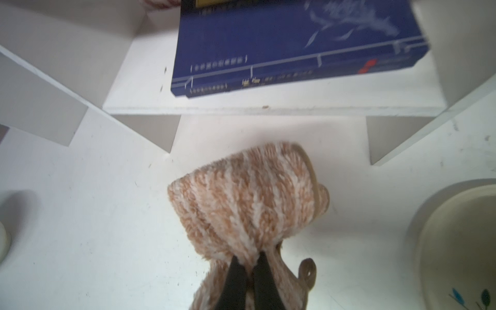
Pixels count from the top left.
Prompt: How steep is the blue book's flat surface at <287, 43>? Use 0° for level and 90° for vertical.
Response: 2 deg

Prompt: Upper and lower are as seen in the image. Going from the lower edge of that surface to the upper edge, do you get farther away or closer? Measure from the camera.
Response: farther away

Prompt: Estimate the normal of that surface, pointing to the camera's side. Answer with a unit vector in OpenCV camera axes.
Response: x=-0.19, y=-0.31, z=-0.93

